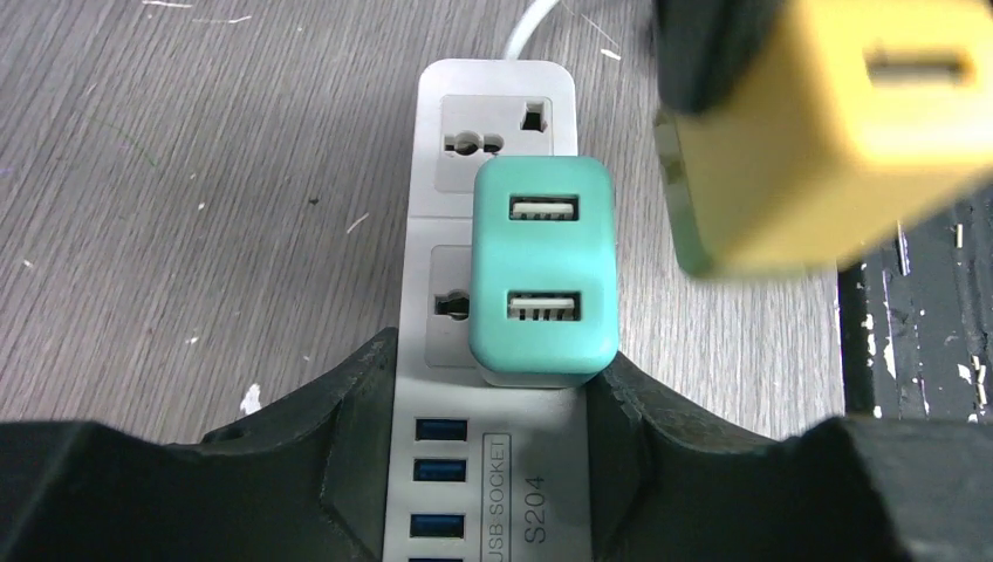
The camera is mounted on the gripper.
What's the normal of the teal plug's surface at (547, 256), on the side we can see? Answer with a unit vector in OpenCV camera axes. [-0.01, -0.24, -0.97]
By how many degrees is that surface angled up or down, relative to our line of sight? up by 16°
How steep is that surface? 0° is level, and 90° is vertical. 9°
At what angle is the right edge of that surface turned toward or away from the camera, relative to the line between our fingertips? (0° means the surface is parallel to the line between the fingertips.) toward by 1°
